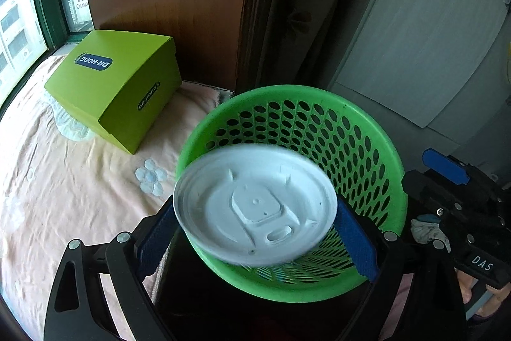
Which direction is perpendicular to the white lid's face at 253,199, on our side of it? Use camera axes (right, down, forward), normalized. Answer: x=0.01, y=-0.40, z=-0.92
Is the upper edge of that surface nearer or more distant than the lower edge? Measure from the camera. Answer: more distant
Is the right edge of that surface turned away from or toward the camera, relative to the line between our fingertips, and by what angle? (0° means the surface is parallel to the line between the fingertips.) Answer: 0 deg
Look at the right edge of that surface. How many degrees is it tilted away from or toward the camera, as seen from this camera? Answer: 0 deg
